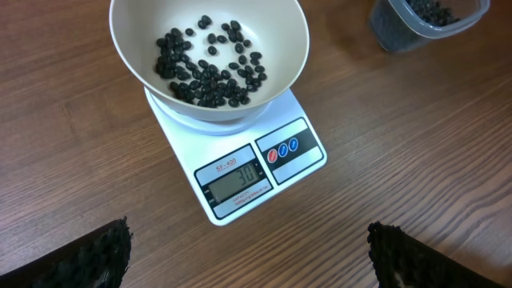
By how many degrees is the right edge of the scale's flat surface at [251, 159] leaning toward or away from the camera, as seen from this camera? 14° away from the camera
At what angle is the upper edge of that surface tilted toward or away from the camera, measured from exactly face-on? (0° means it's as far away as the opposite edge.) 8° away from the camera
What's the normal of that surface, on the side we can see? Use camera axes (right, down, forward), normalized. [0.26, -0.20, -0.94]
